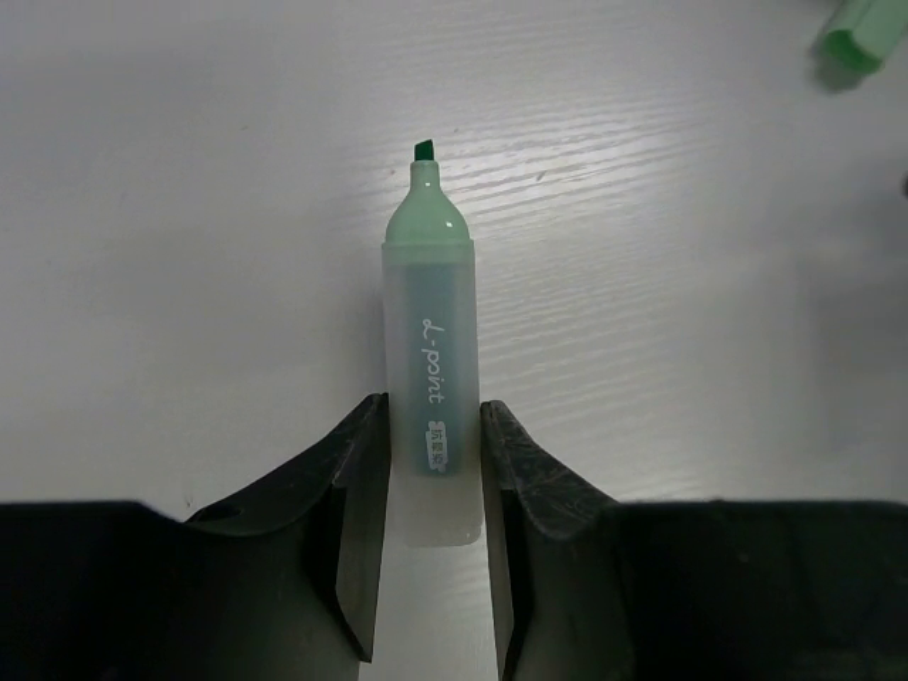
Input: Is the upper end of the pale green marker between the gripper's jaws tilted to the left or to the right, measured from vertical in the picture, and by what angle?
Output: left by 2°
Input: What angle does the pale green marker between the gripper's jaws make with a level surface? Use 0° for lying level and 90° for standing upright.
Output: 4°
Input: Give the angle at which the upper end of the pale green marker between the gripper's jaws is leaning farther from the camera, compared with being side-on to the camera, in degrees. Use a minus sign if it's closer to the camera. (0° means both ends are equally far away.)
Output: -2
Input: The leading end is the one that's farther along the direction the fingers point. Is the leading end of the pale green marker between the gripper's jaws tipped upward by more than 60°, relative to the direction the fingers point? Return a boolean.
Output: false
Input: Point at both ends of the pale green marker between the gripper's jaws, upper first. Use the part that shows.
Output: (x=424, y=141) and (x=440, y=544)
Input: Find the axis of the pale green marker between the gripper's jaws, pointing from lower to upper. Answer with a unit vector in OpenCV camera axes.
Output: (-0.04, -1.00, -0.03)
